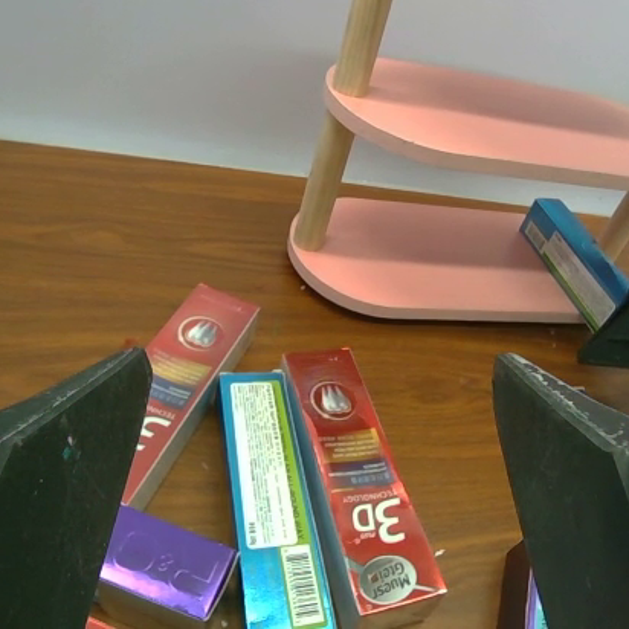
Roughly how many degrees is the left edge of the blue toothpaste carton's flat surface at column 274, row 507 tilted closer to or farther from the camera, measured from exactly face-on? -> closer to the camera by 9 deg
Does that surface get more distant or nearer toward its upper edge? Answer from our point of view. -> more distant
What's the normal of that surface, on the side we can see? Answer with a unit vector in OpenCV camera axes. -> (0.19, -0.70, -0.69)
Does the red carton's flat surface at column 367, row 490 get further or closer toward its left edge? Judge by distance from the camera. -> closer
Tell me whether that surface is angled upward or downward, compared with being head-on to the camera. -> upward
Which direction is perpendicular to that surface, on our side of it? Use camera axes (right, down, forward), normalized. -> (0.20, -0.70, -0.69)
